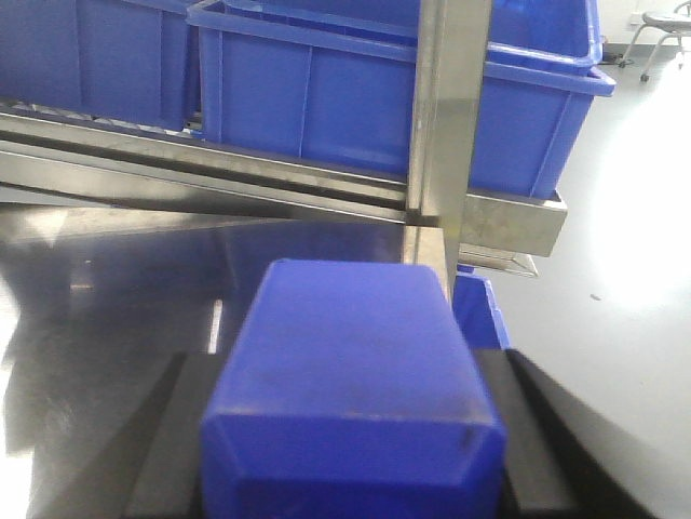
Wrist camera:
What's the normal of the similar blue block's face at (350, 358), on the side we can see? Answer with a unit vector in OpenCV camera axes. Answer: x=-0.01, y=-0.93, z=-0.37
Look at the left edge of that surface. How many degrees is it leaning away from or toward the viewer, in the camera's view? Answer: away from the viewer by 1 degree
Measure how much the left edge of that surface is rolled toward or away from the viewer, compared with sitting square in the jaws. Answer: away from the viewer by 2 degrees
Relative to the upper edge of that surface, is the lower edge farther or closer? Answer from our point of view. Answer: closer
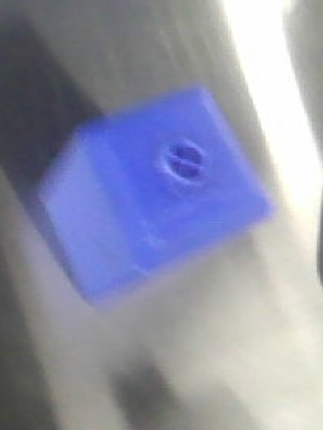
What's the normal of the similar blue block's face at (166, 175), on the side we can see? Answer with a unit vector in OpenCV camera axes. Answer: x=0.24, y=-0.30, z=-0.92
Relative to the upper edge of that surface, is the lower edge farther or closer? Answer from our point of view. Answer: closer
